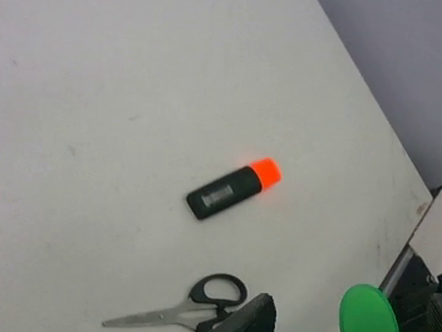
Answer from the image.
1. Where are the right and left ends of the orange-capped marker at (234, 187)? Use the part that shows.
(277, 166) and (191, 208)
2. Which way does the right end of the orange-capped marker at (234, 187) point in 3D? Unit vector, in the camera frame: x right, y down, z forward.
(0.68, -0.30, 0.67)
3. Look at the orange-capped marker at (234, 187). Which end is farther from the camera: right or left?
right
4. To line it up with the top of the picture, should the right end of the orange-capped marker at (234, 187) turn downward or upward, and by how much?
turn it down by 26 deg
